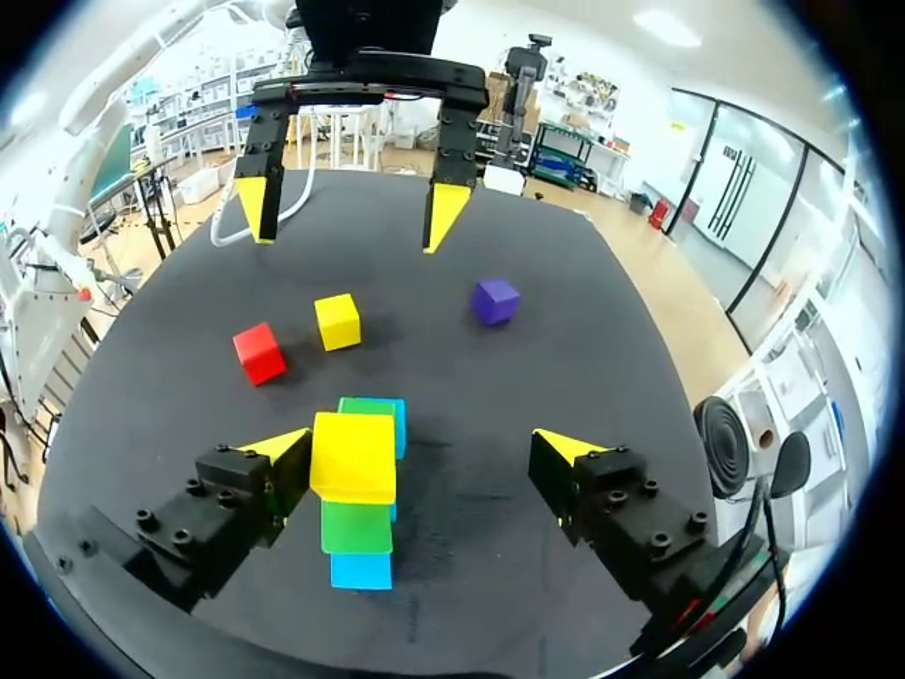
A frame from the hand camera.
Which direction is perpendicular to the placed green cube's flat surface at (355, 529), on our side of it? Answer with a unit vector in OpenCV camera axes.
[0.16, -0.63, -0.76]
